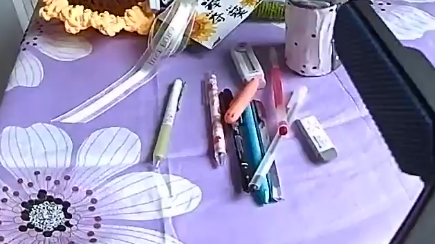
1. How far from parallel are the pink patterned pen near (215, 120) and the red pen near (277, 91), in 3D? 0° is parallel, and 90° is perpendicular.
8 degrees
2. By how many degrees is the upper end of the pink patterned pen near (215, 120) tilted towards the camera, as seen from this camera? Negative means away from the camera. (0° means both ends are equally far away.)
-44
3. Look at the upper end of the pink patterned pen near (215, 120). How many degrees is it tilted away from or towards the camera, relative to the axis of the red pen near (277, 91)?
3 degrees towards
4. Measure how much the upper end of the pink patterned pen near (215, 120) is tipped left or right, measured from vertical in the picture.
7 degrees left
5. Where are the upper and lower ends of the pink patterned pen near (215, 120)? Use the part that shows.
(210, 73) and (221, 166)
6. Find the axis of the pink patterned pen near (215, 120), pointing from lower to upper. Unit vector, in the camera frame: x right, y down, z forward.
(-0.09, -0.72, 0.69)
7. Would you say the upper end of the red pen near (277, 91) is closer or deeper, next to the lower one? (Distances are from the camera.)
deeper
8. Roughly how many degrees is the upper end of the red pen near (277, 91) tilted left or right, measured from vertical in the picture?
7 degrees left
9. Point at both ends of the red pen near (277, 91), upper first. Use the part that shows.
(271, 47) and (282, 135)
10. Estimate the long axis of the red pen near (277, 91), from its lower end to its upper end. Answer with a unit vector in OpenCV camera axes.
(0.04, -0.69, 0.72)
